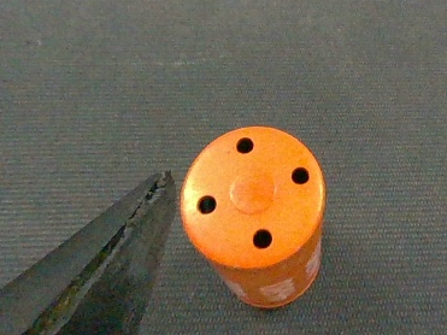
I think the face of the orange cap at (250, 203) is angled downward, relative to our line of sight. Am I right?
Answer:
No
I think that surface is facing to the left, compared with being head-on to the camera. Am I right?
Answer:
Yes
